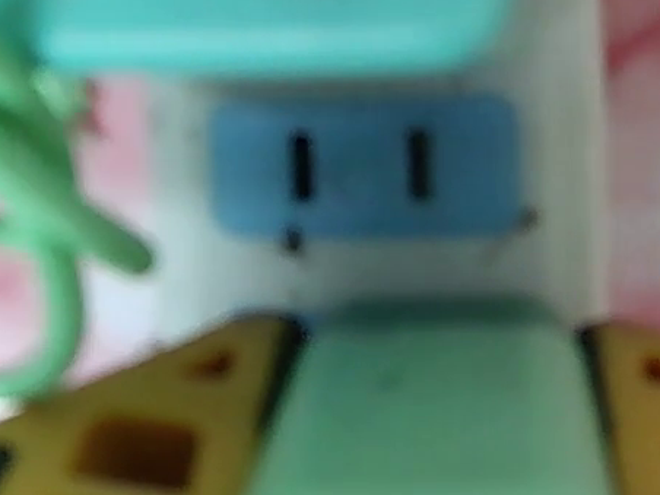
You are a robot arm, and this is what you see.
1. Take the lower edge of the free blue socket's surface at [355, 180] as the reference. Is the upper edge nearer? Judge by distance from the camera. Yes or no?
Yes.
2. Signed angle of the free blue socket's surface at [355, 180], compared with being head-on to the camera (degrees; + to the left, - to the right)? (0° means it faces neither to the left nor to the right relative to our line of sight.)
9
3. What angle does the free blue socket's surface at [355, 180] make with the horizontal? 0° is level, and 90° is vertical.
9 deg.
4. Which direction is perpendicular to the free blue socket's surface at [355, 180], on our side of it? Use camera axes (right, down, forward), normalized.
[-0.17, 0.38, -0.91]
